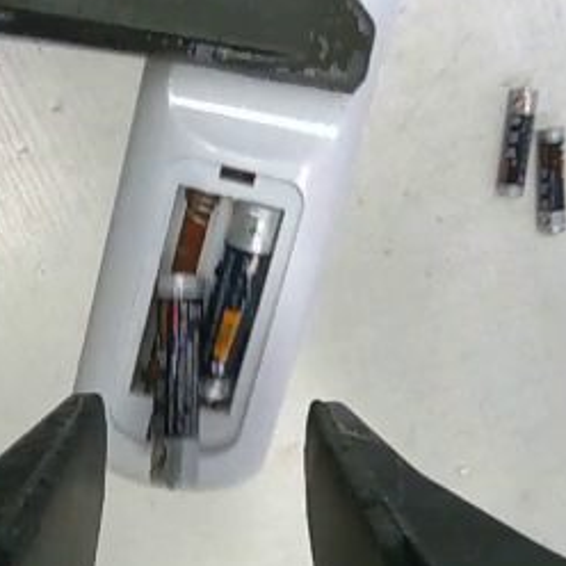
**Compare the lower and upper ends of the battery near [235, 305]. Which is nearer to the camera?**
Upper

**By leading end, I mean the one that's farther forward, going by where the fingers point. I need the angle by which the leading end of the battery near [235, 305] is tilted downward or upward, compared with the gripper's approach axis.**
56 deg up

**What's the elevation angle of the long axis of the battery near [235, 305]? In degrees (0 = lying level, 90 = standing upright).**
2 deg

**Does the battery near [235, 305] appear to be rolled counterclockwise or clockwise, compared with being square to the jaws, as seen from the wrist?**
CW

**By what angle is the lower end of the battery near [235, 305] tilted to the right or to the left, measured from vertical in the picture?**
14 deg left

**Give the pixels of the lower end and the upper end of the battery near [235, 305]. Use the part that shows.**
[210, 406] and [259, 205]

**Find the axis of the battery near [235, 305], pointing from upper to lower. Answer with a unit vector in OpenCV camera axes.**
(-0.24, 0.94, 0.22)

